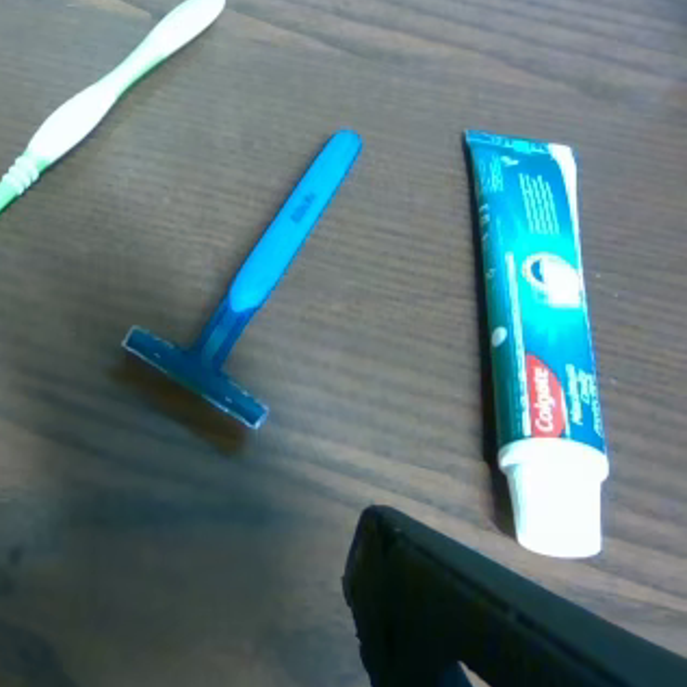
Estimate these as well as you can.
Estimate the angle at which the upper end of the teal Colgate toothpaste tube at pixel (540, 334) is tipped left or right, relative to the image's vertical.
Left by 6°
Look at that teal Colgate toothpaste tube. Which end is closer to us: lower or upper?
Lower
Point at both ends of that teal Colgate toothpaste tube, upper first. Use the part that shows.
(517, 121) and (564, 557)
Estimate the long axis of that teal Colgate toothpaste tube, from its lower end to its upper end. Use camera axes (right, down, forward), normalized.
[0.06, -0.83, 0.56]
